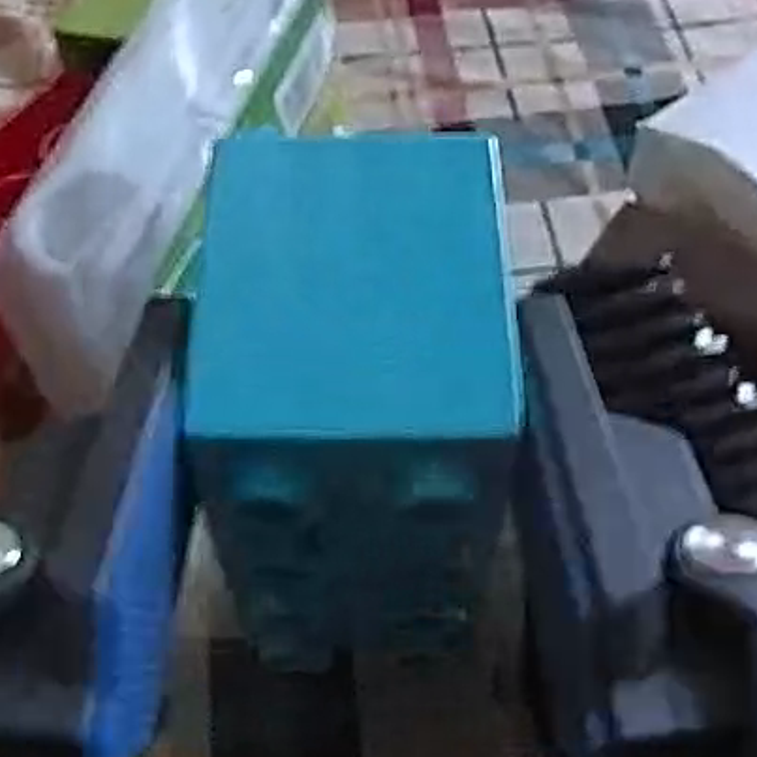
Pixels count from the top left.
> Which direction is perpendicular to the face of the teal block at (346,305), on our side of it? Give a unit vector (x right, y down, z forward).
x=-0.01, y=-0.51, z=-0.86
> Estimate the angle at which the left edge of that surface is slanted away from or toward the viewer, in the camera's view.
2° away from the viewer
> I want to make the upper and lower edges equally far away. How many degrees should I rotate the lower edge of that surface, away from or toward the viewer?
turn it 34° away from the viewer
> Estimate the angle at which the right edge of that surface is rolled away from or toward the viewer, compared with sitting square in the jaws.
2° toward the viewer
